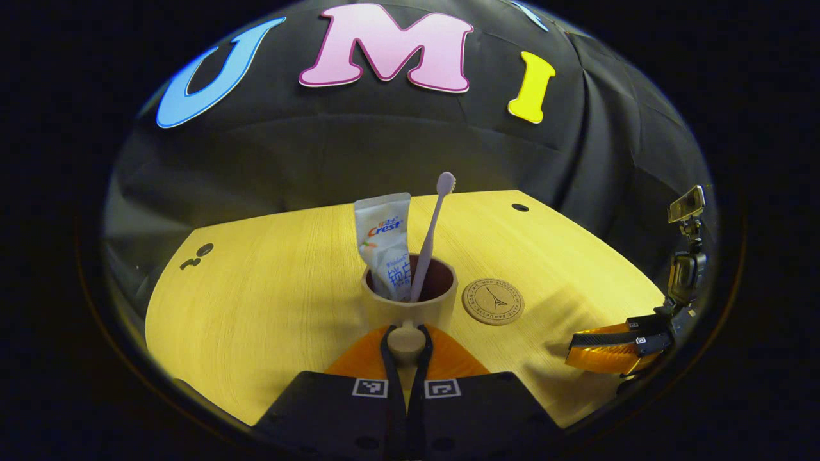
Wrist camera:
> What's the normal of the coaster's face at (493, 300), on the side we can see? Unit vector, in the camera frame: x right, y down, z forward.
(0.06, -0.83, -0.55)
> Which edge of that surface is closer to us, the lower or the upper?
Lower
